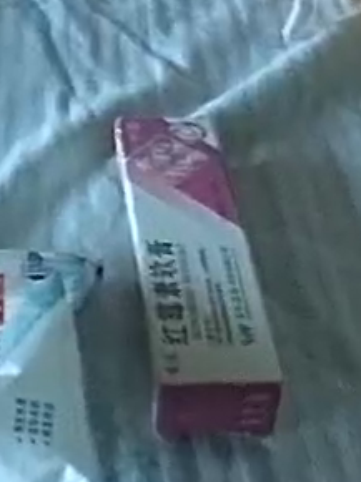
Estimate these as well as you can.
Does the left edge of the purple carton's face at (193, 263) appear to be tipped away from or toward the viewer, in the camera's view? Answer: toward
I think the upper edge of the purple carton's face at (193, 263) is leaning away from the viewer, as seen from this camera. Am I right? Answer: yes
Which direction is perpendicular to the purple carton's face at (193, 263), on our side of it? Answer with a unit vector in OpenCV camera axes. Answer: x=0.09, y=-0.75, z=-0.66
